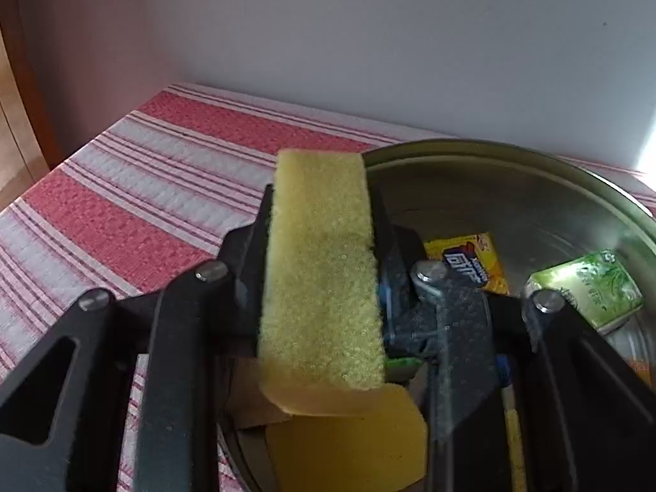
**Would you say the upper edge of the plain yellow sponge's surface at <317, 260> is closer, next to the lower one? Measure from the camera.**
No

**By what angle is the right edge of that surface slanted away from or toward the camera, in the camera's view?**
1 degree away from the camera

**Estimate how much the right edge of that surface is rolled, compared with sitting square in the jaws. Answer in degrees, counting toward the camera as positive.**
-1

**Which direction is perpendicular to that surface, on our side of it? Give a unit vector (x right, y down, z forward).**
[0.04, -0.60, -0.80]

